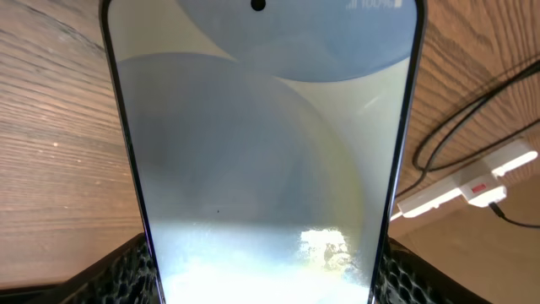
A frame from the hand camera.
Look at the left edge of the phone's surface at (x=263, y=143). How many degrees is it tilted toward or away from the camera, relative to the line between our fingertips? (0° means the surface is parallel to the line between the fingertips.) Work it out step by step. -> Normal (right, down, forward): x=-0.04, y=0.35, z=-0.94
Line between the fingertips: x=1.00, y=0.01, z=0.00
Result: Away from the camera by 2°
